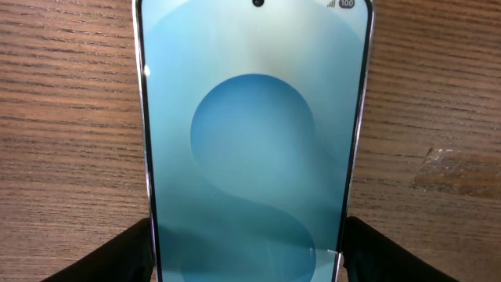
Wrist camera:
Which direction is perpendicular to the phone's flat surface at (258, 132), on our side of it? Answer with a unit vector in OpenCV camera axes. [0.07, 0.22, -0.97]
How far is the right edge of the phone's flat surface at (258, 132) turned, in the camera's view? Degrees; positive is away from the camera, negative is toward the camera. 6
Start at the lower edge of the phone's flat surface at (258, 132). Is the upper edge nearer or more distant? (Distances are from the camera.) Nearer.
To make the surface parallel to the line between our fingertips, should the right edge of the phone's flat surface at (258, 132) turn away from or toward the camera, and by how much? Turn it 4° toward the camera.
